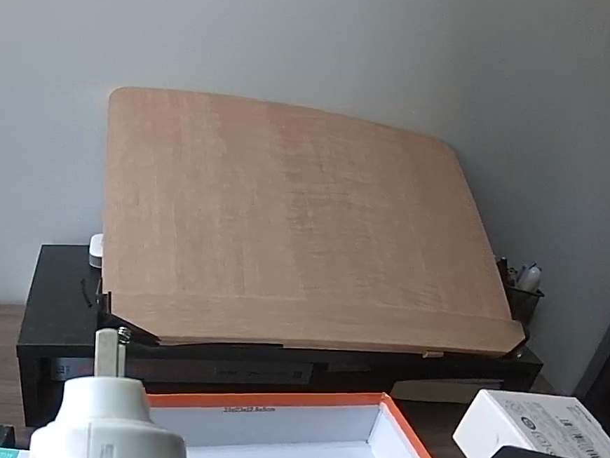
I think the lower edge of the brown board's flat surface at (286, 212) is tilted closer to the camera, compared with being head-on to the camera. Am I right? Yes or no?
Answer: Yes
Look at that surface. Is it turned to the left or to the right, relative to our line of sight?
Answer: To the right
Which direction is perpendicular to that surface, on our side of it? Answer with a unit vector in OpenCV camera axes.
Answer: x=0.36, y=-0.56, z=-0.74
